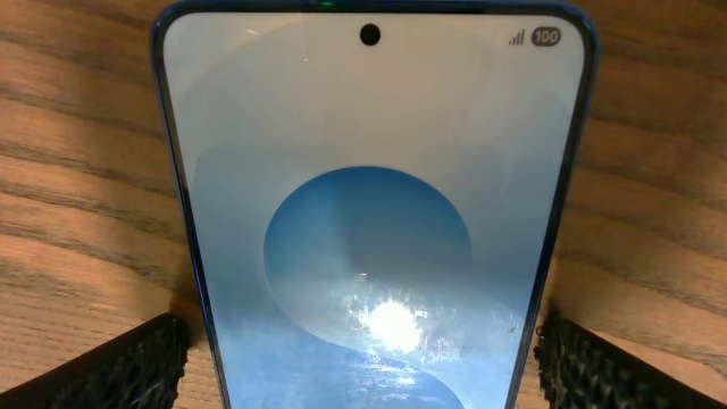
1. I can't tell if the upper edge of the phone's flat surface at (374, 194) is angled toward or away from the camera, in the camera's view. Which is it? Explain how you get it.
Normal (right, down, forward): (-0.03, 0.37, -0.93)
Result: toward the camera
